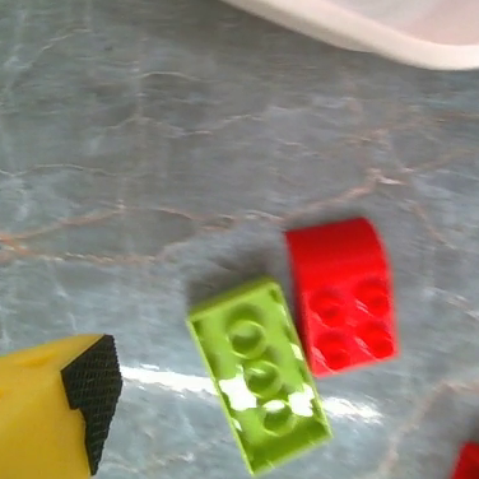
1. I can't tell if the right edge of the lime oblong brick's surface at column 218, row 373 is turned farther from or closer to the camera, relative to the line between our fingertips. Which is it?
farther
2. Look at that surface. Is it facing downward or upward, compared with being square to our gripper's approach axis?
up
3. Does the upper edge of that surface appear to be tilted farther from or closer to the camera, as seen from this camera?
closer
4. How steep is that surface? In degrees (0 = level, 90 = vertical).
3°
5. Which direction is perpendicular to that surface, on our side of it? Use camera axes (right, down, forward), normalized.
(0.09, 0.26, -0.96)
